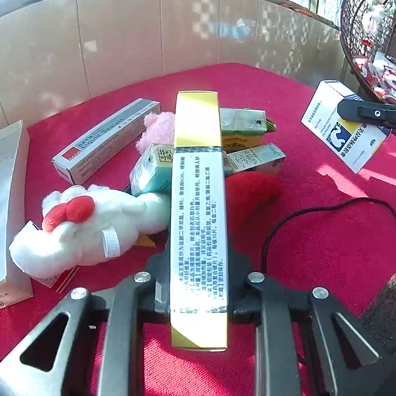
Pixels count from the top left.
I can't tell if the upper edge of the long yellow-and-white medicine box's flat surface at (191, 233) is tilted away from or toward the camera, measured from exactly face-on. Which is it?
away

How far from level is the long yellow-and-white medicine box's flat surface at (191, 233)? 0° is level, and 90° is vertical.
22 deg

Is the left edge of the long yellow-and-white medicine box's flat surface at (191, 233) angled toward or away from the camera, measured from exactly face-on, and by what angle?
3 deg away

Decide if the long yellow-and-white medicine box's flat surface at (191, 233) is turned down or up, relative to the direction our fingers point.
up

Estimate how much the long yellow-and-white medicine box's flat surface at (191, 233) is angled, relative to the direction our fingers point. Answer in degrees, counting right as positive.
-3

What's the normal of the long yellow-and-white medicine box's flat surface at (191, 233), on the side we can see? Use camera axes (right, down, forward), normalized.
[-0.03, -0.31, -0.95]

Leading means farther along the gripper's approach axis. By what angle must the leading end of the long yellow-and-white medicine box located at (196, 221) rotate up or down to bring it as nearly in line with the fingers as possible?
turn it 52 deg down

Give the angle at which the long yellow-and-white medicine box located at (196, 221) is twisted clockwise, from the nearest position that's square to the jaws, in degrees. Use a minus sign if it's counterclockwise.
0

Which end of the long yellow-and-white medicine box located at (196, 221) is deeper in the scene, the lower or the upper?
upper

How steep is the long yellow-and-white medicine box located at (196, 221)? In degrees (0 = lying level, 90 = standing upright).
22 deg

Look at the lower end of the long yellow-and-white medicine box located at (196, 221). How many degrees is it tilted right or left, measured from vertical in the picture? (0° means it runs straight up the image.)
0 deg

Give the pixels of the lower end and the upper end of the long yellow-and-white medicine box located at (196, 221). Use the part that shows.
(196, 351) and (197, 90)

